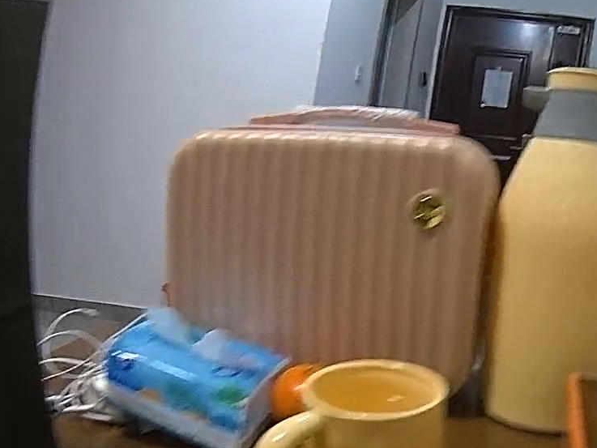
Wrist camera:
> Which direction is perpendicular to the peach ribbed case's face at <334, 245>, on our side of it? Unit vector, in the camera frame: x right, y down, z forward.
x=-0.36, y=0.11, z=-0.93
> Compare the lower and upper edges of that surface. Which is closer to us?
Upper.
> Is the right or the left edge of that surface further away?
Left.
